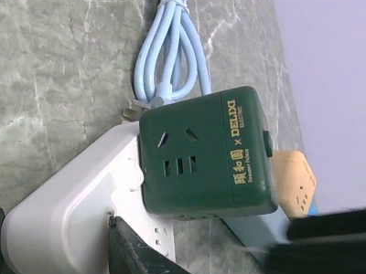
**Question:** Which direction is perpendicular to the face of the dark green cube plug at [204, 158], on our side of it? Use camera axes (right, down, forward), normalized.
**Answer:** x=-0.29, y=-0.24, z=-0.93

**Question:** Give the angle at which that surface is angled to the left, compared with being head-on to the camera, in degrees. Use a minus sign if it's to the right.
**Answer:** 14

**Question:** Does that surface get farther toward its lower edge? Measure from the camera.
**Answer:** Nope

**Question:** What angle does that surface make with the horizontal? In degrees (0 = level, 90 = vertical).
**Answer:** 78°

